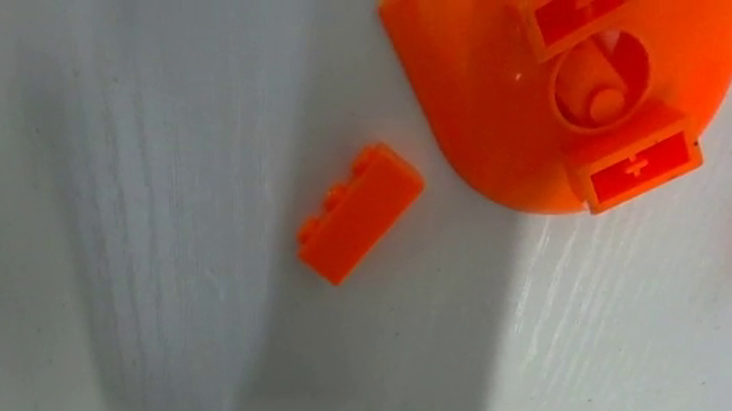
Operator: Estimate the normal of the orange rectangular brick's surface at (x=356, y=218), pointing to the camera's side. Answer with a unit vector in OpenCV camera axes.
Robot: x=-0.01, y=0.27, z=-0.96
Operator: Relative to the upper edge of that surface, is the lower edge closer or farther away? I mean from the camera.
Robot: Farther away
